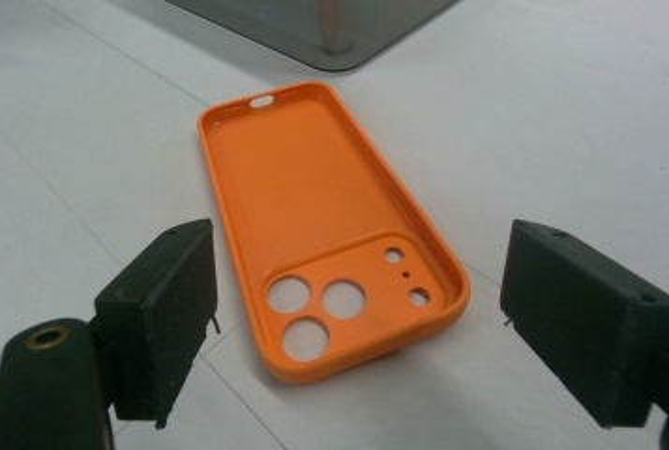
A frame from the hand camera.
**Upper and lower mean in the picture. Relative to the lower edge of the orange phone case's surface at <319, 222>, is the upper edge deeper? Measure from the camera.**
yes

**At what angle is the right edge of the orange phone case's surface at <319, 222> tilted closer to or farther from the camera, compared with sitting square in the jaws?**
closer by 6°

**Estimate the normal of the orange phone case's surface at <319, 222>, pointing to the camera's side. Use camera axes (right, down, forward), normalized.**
[-0.07, -0.61, -0.79]

